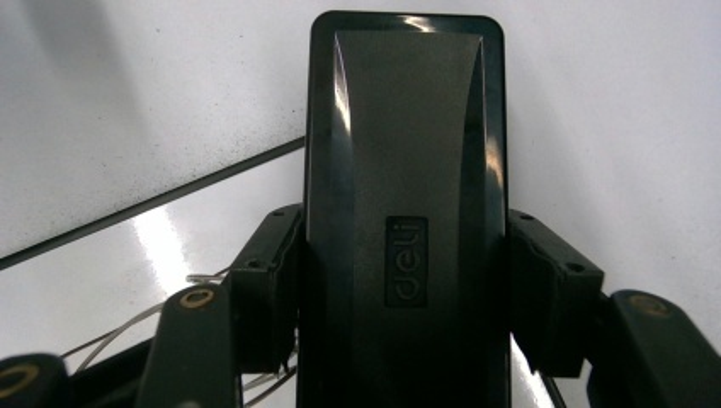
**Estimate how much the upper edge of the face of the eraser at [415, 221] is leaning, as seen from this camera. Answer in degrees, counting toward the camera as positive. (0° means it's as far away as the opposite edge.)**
-2

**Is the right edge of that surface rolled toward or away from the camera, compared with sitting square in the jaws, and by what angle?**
0°.

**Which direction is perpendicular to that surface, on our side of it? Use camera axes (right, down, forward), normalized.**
[0.01, -0.09, -1.00]

